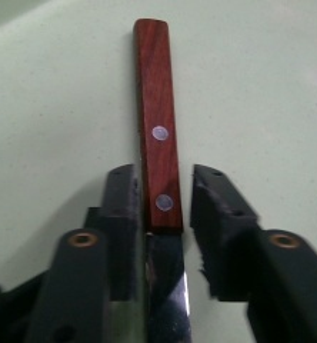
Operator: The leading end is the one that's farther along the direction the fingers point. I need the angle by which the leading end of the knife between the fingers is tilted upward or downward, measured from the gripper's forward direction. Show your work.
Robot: Ends: upper x=150, y=18; lower x=170, y=341
Axis, lower to upper (right, down, forward): (-0.06, -0.93, 0.37)
Fingers: (-0.06, -0.30, 0.95)
Result: Up by 50°.
